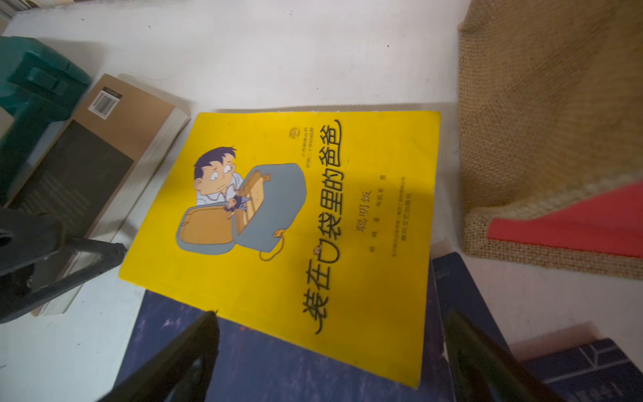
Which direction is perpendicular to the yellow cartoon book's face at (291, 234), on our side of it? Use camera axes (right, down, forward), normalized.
x=-0.28, y=-0.35, z=-0.89
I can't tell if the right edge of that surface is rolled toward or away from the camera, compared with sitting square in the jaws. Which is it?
Toward
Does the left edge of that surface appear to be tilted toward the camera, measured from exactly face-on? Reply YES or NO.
NO
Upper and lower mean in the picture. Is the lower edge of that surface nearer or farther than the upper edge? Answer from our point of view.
Nearer
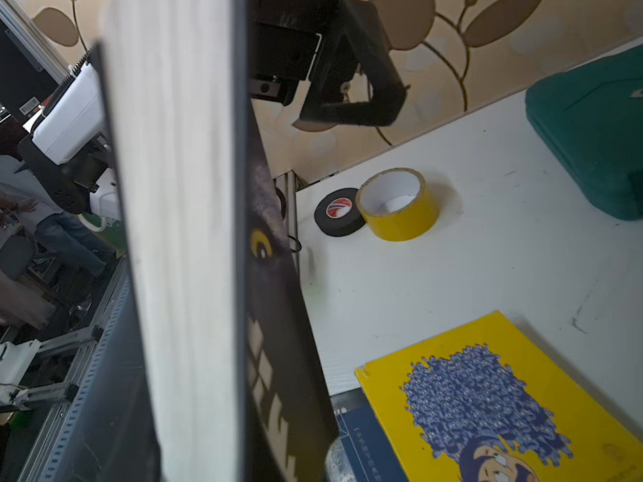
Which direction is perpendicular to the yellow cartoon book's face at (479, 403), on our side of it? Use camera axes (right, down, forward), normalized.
x=-0.32, y=-0.65, z=-0.69
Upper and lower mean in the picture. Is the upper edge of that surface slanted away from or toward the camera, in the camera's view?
Away
